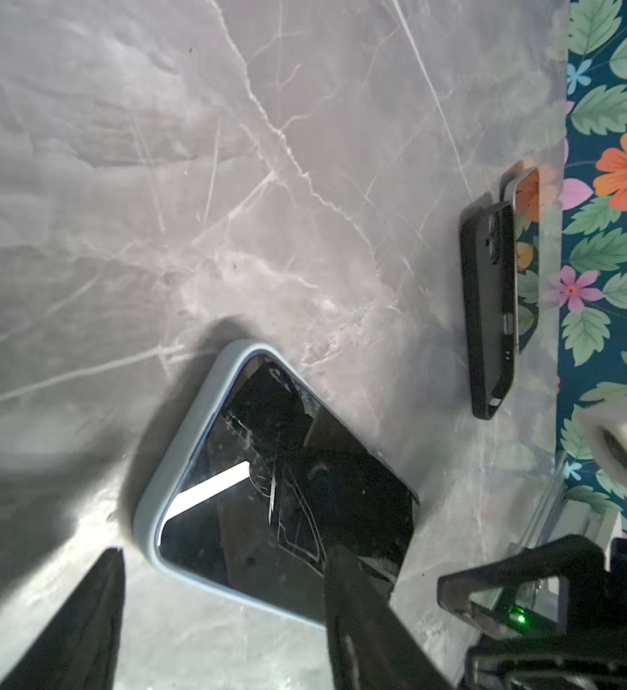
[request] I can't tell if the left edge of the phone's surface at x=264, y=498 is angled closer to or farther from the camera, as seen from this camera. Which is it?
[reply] Closer
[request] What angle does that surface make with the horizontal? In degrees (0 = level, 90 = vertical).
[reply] 3 degrees
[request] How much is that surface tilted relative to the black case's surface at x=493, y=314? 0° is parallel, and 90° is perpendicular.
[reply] 4 degrees
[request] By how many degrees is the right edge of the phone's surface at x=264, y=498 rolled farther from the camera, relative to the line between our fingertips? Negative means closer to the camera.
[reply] 37
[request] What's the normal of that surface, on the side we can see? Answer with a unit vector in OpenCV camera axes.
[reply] [0.77, 0.05, -0.64]
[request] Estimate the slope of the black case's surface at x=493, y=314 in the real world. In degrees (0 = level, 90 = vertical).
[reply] 2 degrees
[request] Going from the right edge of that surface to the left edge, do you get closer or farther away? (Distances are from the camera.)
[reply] Closer
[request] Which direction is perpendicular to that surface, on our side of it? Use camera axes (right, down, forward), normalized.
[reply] [0.81, 0.05, -0.59]
